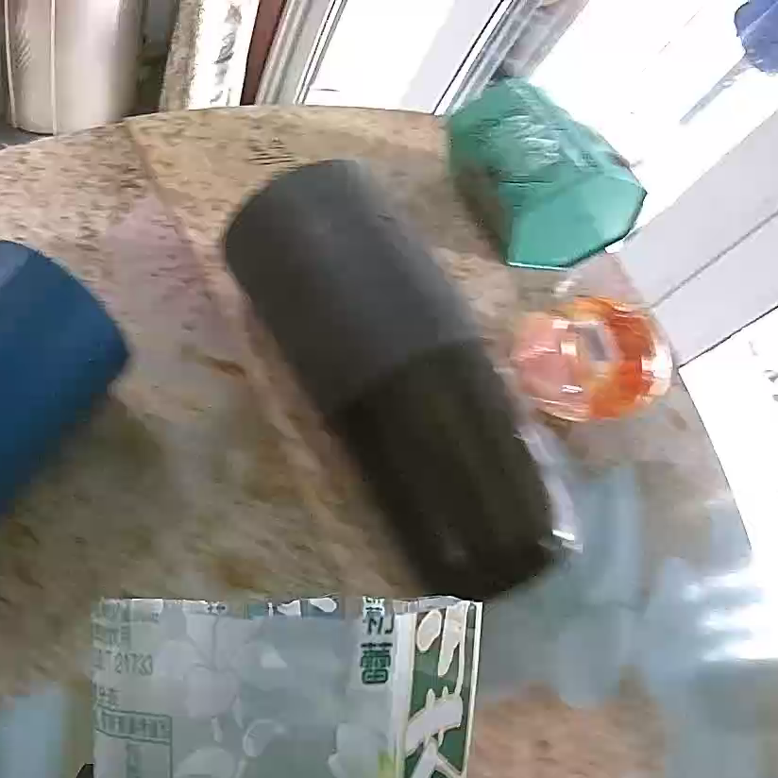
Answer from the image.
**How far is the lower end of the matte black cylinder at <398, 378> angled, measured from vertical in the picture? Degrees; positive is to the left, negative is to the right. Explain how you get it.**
Ends: lower <505, 592>; upper <268, 180>
Result: -30

